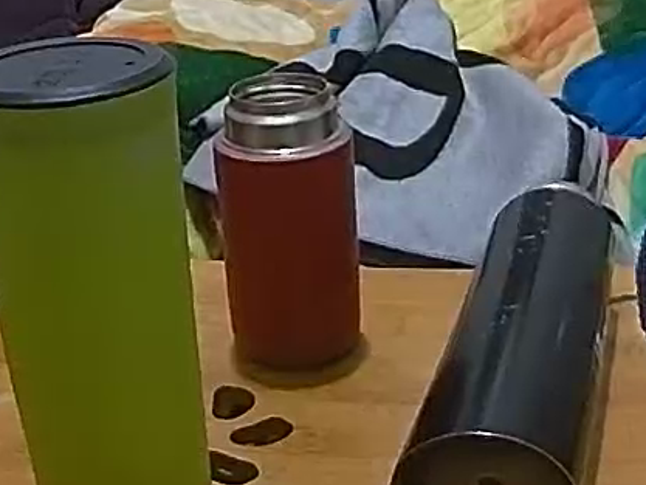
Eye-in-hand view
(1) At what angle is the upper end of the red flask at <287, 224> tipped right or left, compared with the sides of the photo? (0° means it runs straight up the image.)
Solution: Left by 4 deg.
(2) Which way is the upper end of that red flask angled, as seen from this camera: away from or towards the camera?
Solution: Towards the camera.
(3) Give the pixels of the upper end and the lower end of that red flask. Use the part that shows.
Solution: <275, 69> and <299, 378>
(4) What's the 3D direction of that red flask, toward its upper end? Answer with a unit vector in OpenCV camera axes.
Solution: x=-0.06, y=-0.90, z=-0.43
